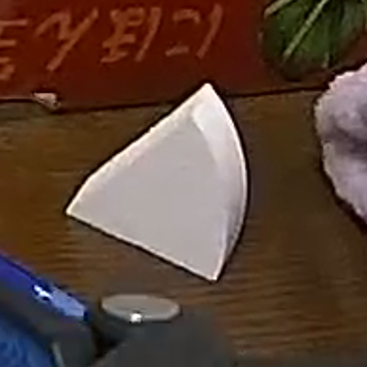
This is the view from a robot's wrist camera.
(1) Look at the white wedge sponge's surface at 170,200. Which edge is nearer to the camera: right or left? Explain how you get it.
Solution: Normal (right, down, forward): [-0.29, 0.40, -0.87]
Result: Right.
